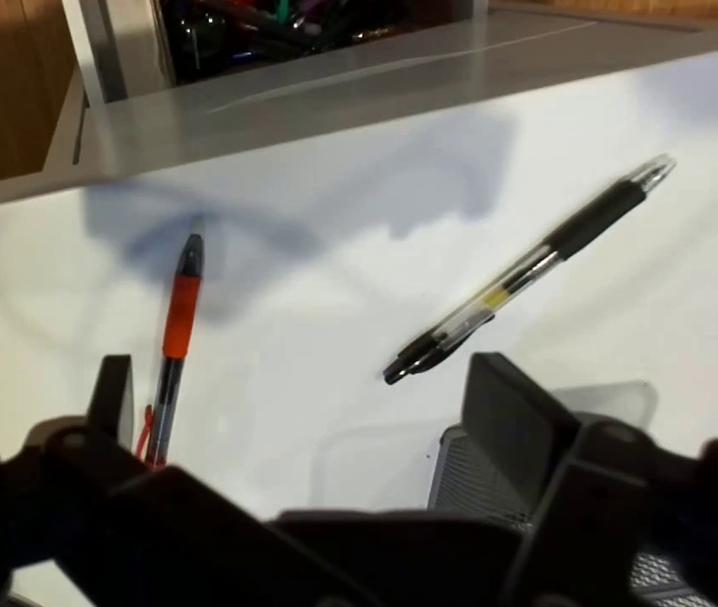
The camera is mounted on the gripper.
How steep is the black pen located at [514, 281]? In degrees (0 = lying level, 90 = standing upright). 1°
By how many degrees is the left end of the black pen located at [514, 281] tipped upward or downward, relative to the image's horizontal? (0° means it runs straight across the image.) Down by 39°
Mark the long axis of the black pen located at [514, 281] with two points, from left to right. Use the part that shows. [387, 383] and [669, 157]
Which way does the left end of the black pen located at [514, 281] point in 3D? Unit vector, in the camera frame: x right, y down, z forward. x=-0.74, y=0.67, z=0.07
